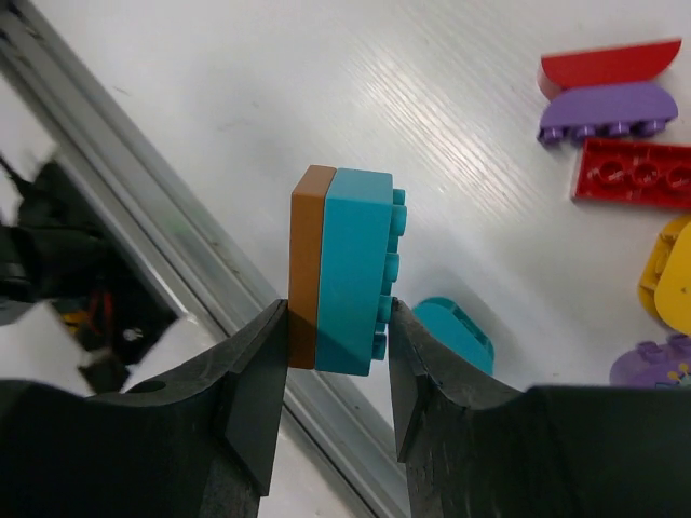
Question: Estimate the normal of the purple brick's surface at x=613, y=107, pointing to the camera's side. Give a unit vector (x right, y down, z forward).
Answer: (-0.36, 0.05, -0.93)

